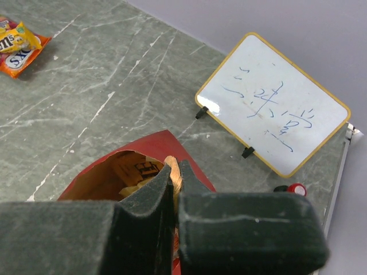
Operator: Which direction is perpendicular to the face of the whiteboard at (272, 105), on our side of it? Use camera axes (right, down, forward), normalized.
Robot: [-0.20, 0.09, -0.98]
